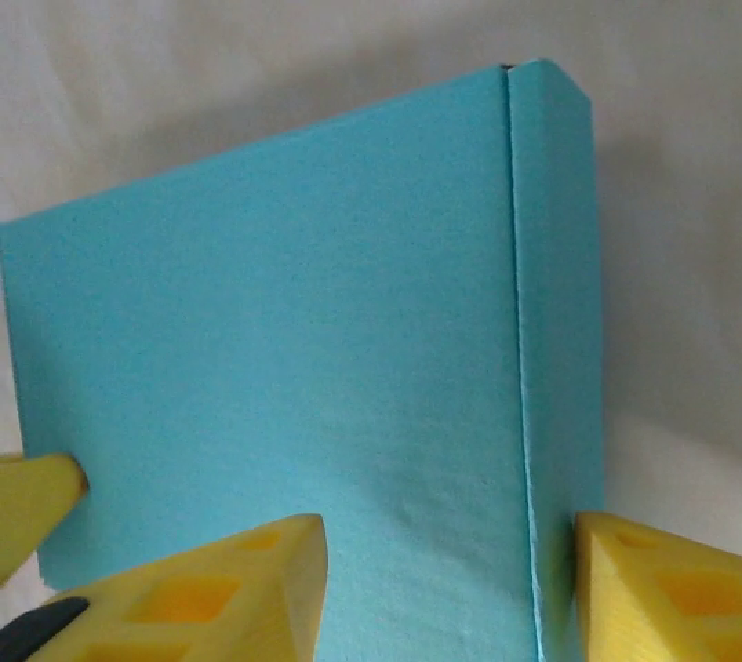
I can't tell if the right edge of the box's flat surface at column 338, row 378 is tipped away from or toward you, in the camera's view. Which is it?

Toward

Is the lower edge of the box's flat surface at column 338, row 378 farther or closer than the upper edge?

Farther

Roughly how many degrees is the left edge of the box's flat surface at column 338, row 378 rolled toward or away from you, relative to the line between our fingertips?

Away by 33°

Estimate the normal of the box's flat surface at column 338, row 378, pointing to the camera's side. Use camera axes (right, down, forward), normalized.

(-0.64, 0.10, -0.76)

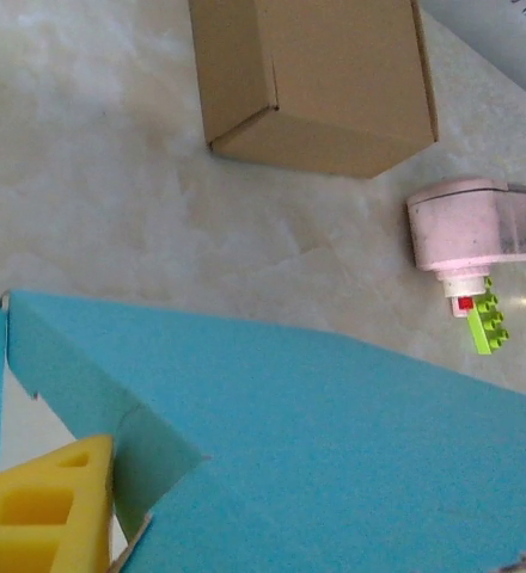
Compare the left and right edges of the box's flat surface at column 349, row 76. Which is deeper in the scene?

Right

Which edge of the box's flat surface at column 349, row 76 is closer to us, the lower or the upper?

Lower

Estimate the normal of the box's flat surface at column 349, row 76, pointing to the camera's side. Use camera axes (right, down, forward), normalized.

(0.70, -0.12, -0.70)

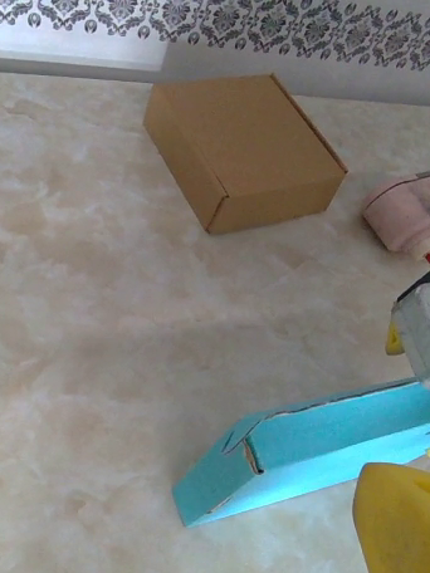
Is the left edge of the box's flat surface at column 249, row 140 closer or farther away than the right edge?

Closer

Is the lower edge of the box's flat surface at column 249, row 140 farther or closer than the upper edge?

Closer

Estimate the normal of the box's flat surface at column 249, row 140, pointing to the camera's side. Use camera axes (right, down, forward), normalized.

(0.33, -0.52, -0.79)

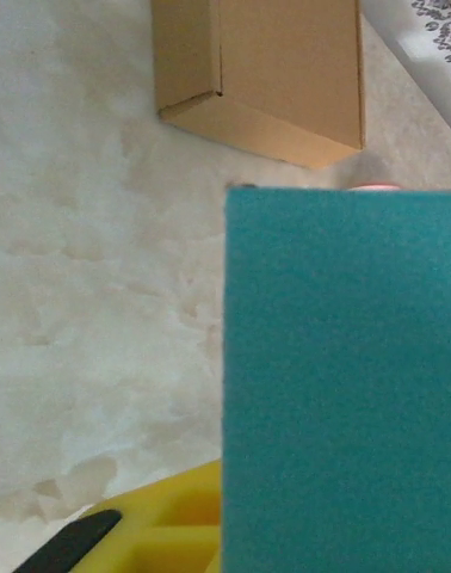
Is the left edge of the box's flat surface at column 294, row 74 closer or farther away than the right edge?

Closer

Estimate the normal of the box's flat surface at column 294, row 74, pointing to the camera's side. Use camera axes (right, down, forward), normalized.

(0.67, -0.02, -0.74)

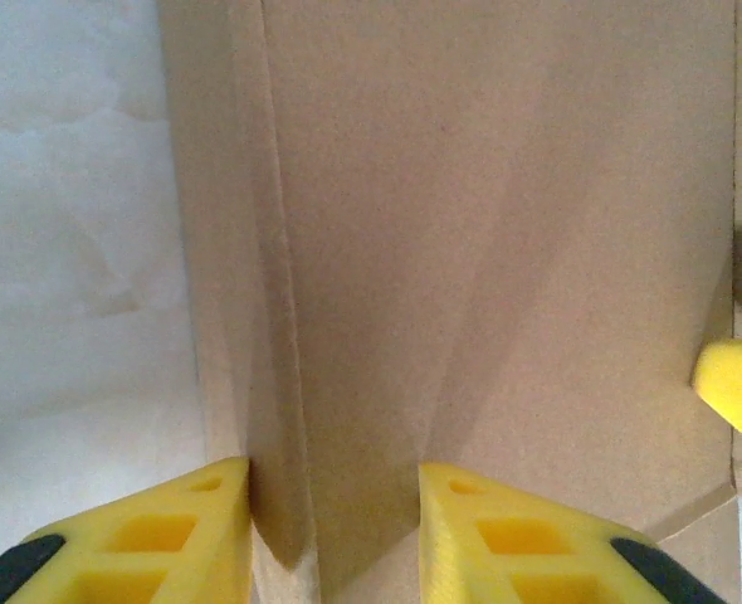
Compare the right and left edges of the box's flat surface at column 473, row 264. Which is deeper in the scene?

Right

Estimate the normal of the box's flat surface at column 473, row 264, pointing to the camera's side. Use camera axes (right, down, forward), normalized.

(0.57, 0.04, -0.82)

